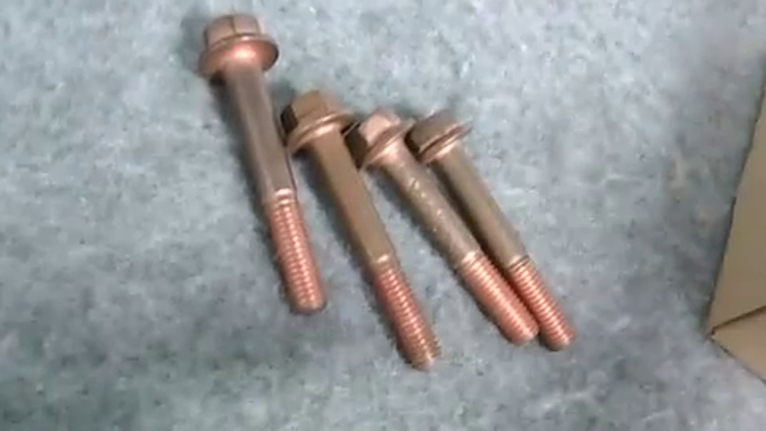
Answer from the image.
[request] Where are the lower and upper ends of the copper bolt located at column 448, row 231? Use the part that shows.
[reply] column 529, row 340 and column 364, row 118
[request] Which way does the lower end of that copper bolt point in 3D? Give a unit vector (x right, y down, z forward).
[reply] [0.62, 0.79, 0.02]
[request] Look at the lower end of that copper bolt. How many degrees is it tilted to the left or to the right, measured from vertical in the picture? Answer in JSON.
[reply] {"direction": "right", "degrees": 37}
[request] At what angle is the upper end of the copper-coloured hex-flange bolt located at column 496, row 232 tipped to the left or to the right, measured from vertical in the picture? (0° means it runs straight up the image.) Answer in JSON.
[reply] {"direction": "left", "degrees": 33}
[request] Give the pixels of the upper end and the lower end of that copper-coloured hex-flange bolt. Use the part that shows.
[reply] column 423, row 118 and column 569, row 344
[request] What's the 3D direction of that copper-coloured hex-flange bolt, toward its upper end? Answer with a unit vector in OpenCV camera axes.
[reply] [-0.56, -0.82, 0.07]
